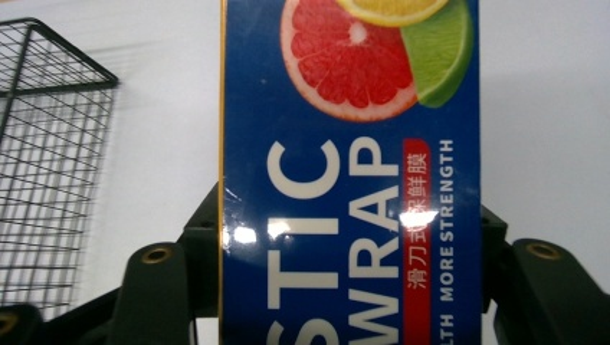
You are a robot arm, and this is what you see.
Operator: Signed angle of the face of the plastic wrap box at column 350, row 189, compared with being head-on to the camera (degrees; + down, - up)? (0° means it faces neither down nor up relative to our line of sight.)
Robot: 3
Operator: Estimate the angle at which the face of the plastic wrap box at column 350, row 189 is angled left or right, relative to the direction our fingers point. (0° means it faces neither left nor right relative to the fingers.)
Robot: Left by 3°.
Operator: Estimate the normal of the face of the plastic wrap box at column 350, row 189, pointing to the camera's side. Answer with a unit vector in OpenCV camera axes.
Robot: [-0.04, 0.01, -1.00]
